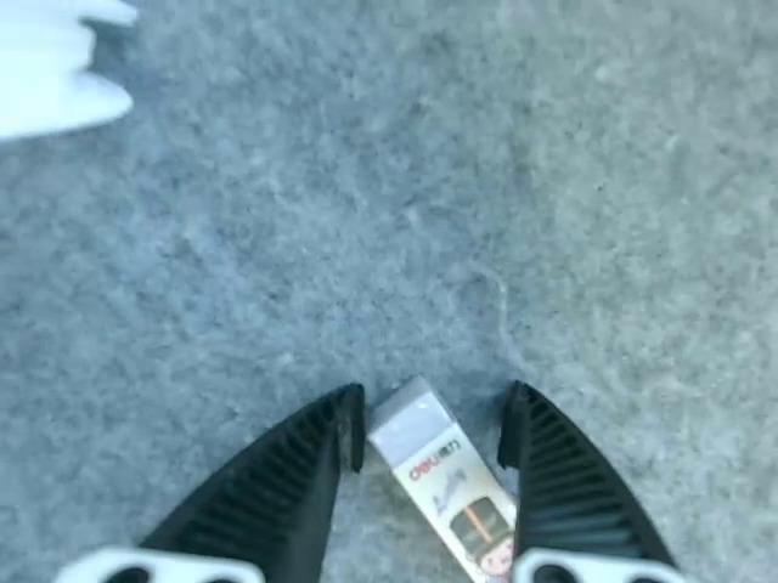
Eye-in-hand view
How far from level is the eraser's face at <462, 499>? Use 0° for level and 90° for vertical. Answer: 2°.
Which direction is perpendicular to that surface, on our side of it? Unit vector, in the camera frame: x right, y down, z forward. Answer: [0.06, 0.06, -1.00]
